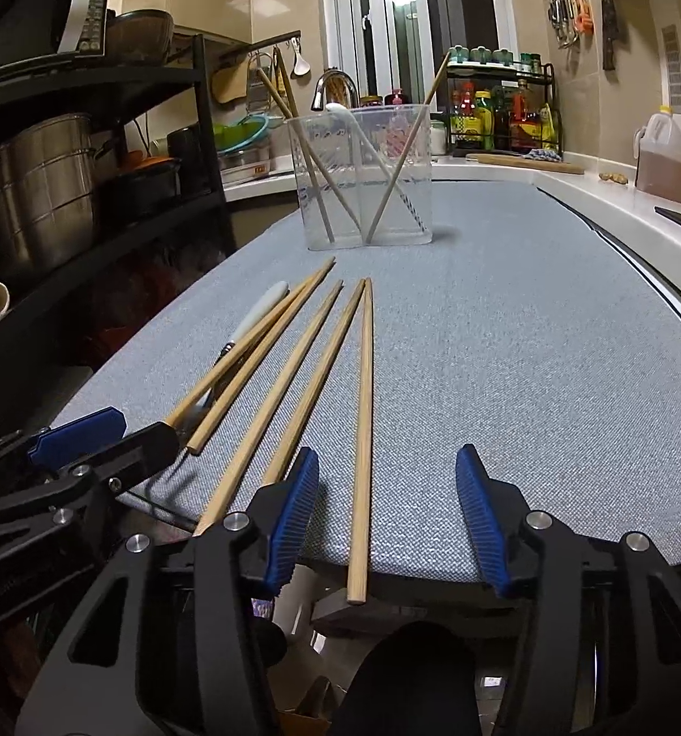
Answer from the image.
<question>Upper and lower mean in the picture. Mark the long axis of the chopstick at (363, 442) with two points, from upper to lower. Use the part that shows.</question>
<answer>(370, 278) and (360, 604)</answer>
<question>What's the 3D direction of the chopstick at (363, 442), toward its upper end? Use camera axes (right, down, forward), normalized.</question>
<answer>(0.08, -0.60, 0.80)</answer>
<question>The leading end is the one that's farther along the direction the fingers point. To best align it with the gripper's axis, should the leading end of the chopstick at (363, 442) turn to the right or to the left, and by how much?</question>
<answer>turn it 1 deg right</answer>
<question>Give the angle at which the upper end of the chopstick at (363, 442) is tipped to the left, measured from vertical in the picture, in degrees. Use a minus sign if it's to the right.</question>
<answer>-2</answer>
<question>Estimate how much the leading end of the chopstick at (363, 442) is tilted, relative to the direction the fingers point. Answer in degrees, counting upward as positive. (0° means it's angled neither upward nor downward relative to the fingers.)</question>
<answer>23</answer>
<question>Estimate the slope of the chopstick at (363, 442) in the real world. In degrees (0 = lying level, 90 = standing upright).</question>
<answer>1 deg</answer>
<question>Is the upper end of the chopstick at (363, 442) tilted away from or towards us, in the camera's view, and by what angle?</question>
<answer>53 deg away</answer>
